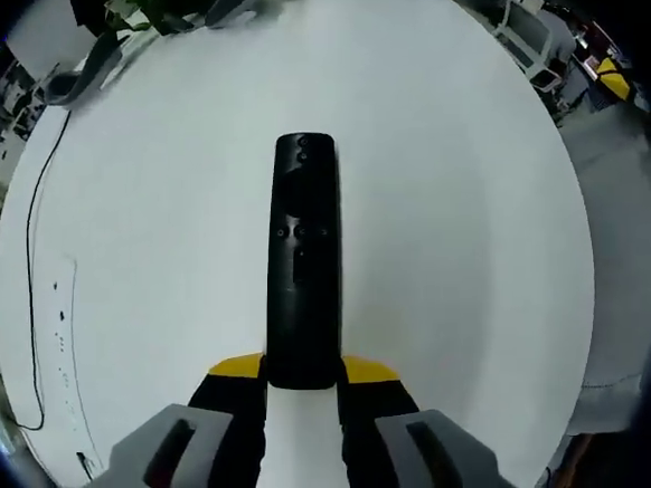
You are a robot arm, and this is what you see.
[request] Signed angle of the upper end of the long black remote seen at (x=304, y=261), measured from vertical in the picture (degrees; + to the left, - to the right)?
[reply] -2
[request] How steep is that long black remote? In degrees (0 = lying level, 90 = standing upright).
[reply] 1°
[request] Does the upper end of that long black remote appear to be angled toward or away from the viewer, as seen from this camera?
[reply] Away
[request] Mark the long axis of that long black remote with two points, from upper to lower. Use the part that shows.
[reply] (x=307, y=133) and (x=300, y=389)
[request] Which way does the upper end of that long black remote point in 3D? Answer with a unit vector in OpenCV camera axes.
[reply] x=0.01, y=-0.98, z=0.19
